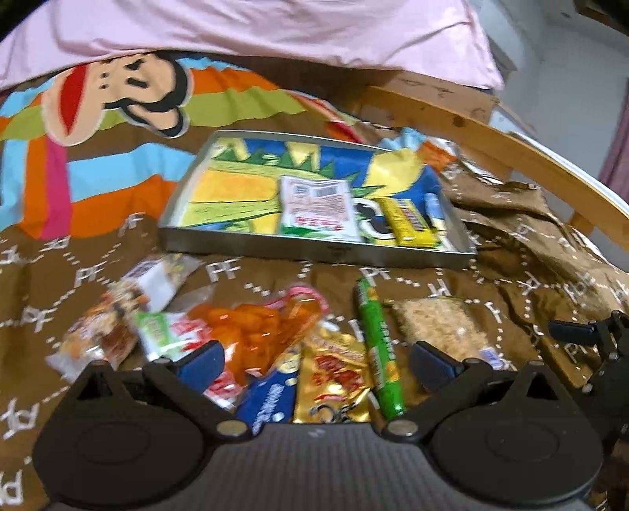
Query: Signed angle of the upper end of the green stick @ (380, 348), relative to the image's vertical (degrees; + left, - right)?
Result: 13
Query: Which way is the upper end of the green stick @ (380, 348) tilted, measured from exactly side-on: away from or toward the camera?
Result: away
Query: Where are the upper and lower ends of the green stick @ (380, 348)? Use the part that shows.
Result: (362, 278) and (395, 418)
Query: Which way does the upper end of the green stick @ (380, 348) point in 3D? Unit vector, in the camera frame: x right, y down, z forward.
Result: [-0.07, -0.63, 0.77]
